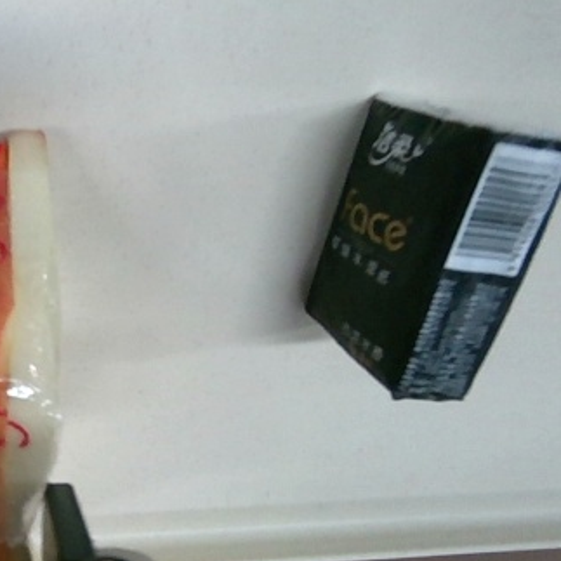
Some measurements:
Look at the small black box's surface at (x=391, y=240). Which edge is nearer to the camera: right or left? Right
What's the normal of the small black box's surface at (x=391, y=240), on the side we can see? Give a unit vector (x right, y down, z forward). (-0.88, -0.07, -0.47)
